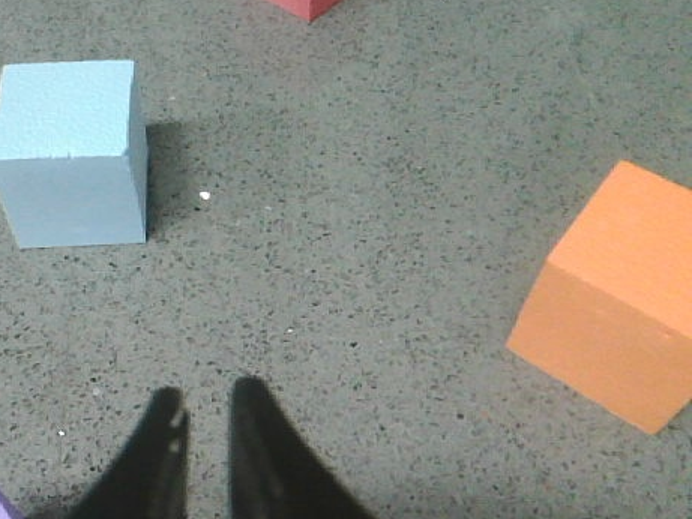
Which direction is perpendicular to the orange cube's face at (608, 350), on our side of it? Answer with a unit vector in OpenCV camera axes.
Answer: [-0.56, 0.65, -0.51]
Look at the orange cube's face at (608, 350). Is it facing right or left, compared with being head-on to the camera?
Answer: left
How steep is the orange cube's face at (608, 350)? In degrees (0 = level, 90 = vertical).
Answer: 89°
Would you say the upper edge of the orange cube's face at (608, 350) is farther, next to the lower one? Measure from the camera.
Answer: no
